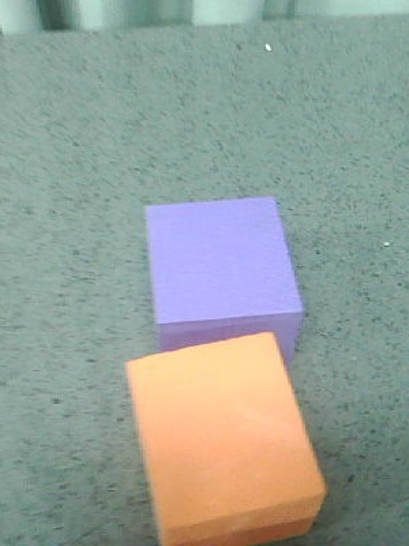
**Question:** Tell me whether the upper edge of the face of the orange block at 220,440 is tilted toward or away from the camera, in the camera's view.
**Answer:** Away

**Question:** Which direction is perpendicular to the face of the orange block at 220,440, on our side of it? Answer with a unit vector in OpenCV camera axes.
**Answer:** [0.01, -0.54, -0.84]

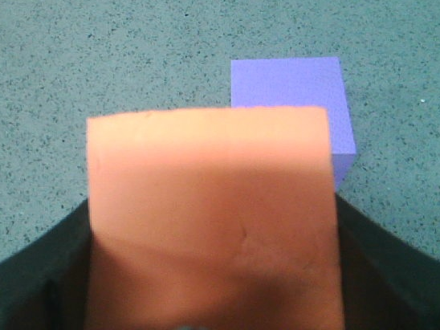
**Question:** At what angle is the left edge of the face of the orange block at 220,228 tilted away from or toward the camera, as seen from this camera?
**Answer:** Toward by 1 degree

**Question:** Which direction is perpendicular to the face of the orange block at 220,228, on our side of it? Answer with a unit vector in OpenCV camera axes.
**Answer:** [0.02, -0.01, -1.00]

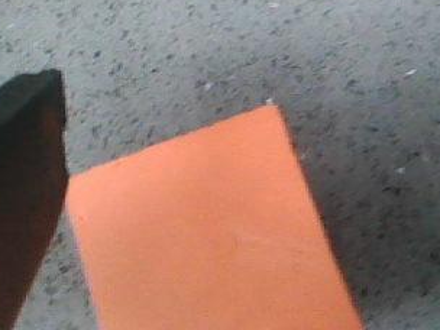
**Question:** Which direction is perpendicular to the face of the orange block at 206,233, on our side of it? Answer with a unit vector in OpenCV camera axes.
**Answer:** [-0.02, -0.27, -0.96]

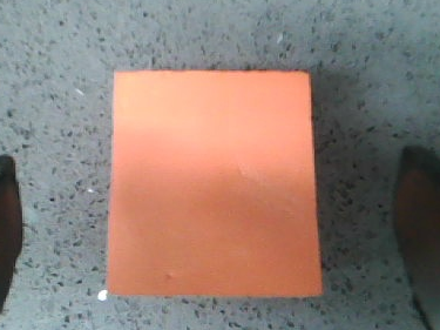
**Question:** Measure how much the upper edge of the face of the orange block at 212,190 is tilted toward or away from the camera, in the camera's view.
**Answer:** Away by 5 degrees

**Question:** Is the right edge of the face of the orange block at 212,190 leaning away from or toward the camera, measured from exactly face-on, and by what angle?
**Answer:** Away by 2 degrees

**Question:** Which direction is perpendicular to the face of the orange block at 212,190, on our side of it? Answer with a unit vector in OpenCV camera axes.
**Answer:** [0.05, -0.13, -0.99]

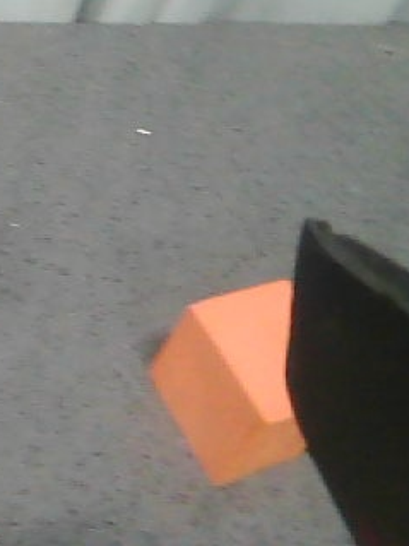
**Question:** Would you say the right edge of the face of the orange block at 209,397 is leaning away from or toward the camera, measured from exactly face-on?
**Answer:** Toward

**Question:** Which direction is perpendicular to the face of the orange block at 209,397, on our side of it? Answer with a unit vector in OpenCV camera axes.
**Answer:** [-0.78, 0.22, -0.58]

